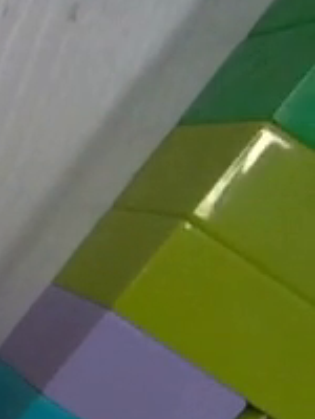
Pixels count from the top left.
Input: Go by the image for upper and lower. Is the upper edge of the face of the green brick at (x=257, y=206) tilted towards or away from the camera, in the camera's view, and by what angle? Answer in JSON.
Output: {"direction": "towards", "degrees": 4}
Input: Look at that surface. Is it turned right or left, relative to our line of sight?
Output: Right
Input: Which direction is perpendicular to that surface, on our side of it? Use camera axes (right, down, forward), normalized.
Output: [0.36, 0.06, -0.93]
